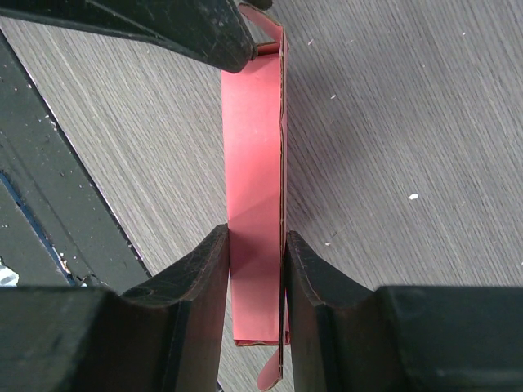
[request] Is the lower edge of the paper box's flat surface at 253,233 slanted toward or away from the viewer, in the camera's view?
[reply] Away from the viewer
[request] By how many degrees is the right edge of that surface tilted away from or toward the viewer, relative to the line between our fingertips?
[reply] 8 deg toward the viewer
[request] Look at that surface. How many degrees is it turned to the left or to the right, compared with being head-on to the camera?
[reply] 10 deg to the left
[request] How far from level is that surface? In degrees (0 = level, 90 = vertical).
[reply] 1 deg
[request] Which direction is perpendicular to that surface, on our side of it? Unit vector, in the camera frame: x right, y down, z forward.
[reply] (-0.15, 0.21, -0.97)
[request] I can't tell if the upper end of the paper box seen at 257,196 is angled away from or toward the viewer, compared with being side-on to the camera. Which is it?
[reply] Toward the viewer
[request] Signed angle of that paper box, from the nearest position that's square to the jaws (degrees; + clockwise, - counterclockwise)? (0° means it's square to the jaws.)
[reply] 0
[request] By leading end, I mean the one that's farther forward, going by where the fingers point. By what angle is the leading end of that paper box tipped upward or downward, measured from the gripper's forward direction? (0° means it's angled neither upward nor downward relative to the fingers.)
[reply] 53 deg upward
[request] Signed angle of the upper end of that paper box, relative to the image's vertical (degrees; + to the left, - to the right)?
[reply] 0
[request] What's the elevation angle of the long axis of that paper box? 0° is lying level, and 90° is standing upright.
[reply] 0 deg
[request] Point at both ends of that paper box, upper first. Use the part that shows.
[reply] 257,4 and 257,390
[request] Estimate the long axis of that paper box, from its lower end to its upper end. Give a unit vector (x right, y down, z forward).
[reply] (0.00, -0.97, -0.23)
